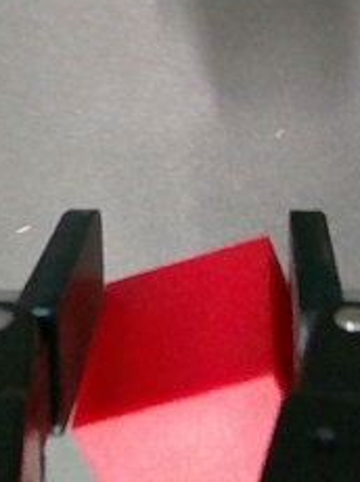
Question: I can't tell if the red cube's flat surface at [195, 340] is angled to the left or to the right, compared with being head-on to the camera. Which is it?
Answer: Left

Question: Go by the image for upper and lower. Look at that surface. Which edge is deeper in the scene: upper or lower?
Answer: Upper

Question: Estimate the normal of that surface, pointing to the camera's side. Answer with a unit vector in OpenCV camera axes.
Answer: [-0.26, -0.70, -0.66]

